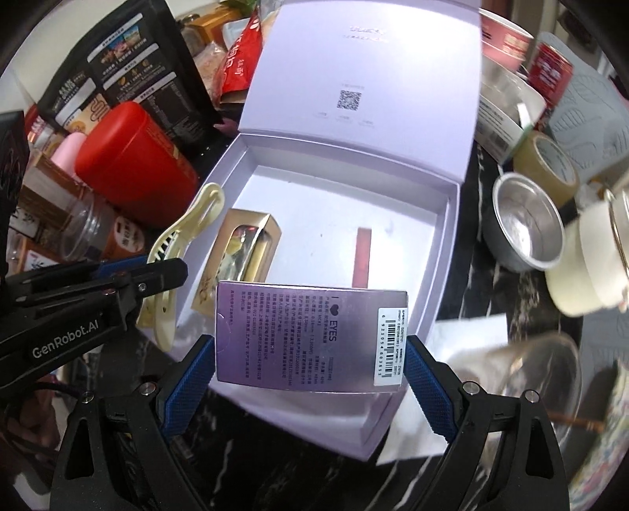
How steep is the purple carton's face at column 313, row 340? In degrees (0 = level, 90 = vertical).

13 degrees

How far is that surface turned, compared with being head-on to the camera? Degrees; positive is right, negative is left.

0

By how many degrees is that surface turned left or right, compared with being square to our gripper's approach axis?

2 degrees left

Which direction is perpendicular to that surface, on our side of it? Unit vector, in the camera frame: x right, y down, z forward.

x=0.00, y=-0.16, z=-0.99

